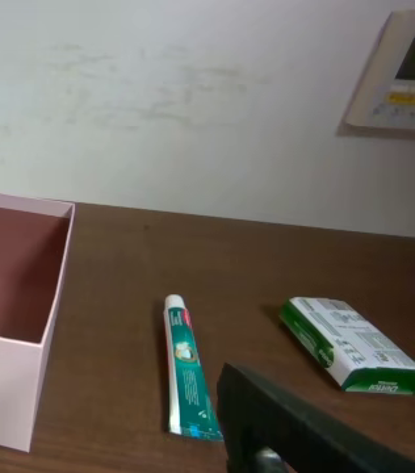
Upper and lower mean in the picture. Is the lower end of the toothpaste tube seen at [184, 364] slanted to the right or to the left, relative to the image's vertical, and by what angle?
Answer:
right by 9°
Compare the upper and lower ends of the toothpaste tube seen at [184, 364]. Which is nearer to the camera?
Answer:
lower
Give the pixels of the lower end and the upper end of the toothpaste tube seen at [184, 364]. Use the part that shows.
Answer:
[196, 440] and [172, 295]
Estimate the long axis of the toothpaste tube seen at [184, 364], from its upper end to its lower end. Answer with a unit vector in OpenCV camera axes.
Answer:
(0.16, 0.55, -0.82)
